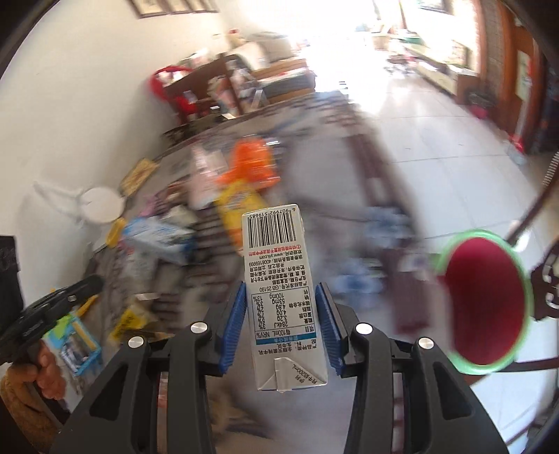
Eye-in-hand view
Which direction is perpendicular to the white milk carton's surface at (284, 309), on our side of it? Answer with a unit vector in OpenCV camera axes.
(-0.09, -0.39, -0.92)
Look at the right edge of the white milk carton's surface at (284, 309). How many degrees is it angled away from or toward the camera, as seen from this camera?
4 degrees toward the camera
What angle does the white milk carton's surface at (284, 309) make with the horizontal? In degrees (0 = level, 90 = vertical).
18 degrees
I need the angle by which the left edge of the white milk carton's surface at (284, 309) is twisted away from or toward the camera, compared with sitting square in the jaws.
5 degrees away from the camera
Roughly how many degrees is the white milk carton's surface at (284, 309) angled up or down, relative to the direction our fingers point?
36 degrees up
